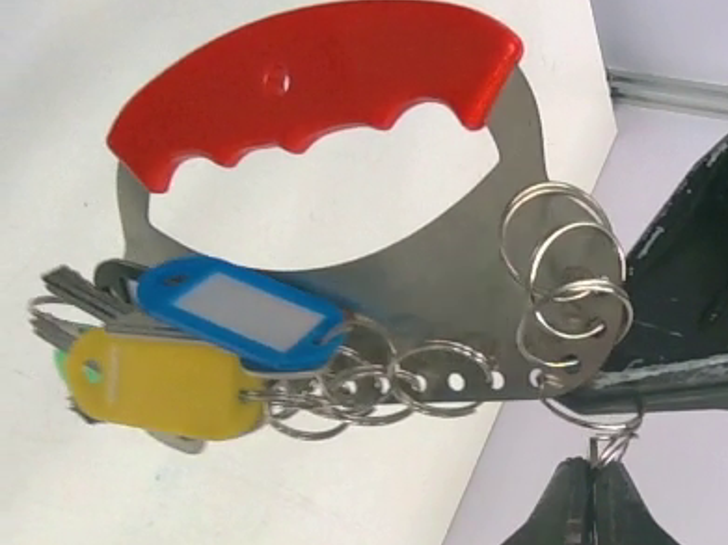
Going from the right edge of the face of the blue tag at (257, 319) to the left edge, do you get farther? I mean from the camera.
Yes
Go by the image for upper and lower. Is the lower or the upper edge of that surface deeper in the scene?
The upper edge
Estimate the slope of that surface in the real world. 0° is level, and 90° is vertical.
70 deg
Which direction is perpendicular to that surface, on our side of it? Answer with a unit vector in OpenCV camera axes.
[-0.12, -0.44, -0.89]
